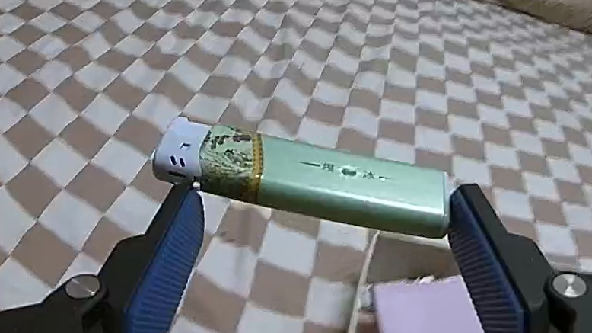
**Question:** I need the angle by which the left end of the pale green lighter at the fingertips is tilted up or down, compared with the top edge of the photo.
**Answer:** Up by 12 degrees.

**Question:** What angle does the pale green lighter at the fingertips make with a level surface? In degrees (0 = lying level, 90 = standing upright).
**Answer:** 7 degrees.

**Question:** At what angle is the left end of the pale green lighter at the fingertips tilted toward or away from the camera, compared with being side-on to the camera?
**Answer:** Away by 2 degrees.

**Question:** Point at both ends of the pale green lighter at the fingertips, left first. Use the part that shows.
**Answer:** (155, 144) and (453, 208)

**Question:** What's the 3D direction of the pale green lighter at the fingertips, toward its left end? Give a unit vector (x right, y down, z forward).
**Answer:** (-0.98, -0.21, 0.06)

